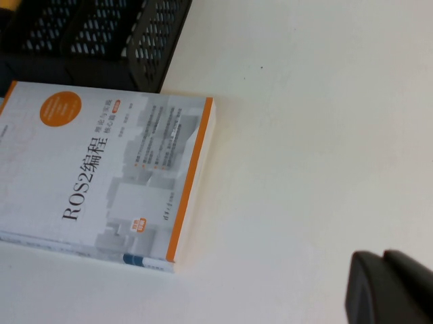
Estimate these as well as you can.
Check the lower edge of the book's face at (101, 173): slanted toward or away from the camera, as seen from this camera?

toward

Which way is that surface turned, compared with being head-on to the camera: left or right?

left

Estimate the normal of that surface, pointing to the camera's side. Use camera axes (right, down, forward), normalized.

x=-0.13, y=-0.46, z=-0.88

